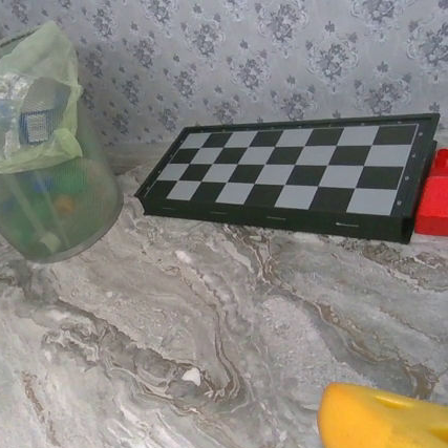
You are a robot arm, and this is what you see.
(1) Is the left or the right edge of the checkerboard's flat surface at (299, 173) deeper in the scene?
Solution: the left edge
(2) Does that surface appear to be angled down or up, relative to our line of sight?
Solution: up
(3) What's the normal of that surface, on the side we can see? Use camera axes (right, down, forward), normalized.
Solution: (-0.24, -0.71, -0.66)
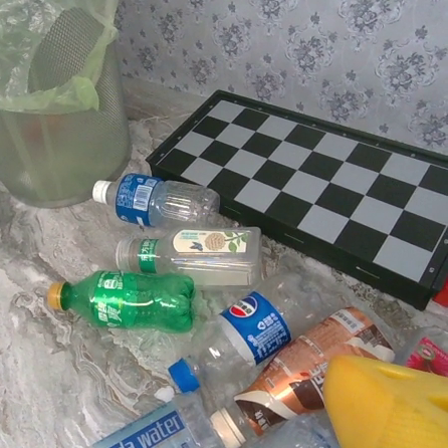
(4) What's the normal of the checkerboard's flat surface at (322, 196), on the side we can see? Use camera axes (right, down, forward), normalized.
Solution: (-0.01, -0.61, -0.79)
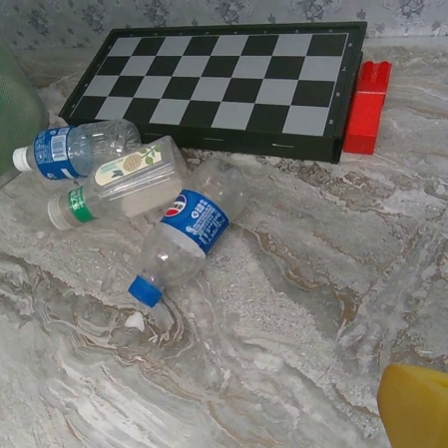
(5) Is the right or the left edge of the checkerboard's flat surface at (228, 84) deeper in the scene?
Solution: the left edge
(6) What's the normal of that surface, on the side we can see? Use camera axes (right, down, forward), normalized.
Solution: (-0.17, -0.51, -0.84)
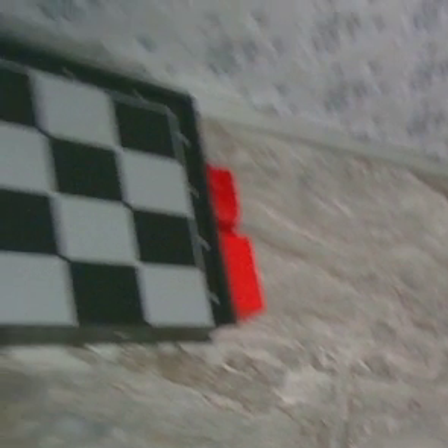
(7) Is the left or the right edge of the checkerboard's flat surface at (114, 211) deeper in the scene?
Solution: the right edge
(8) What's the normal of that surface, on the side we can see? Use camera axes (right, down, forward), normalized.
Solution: (0.46, -0.43, -0.77)
